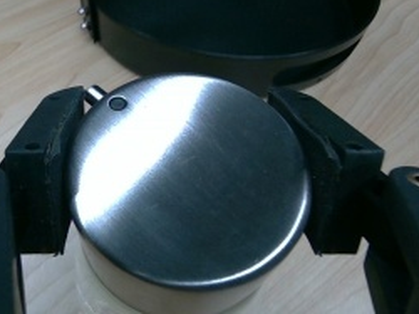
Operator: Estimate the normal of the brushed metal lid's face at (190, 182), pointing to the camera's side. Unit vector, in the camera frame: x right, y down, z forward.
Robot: [0.10, -0.53, -0.84]
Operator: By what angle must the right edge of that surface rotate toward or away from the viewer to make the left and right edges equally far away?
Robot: turn it 4 degrees toward the viewer
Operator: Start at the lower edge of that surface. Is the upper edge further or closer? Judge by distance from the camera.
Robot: further
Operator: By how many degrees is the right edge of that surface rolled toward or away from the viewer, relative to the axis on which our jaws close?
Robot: 2 degrees toward
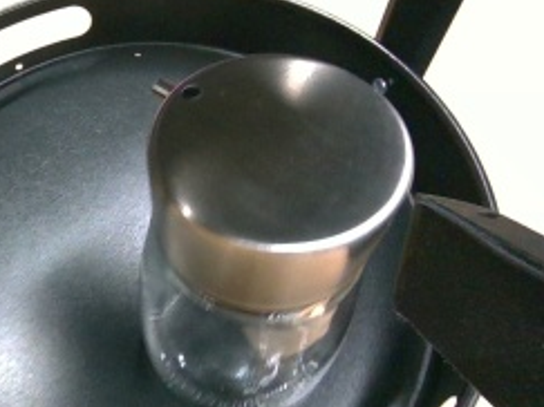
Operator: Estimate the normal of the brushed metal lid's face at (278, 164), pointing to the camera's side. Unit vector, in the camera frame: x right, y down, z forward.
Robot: [0.13, -0.56, -0.82]
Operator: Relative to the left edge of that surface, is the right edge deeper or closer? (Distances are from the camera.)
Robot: deeper
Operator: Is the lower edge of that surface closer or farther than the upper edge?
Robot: closer
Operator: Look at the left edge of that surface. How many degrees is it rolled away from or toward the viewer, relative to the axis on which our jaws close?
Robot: 6 degrees away
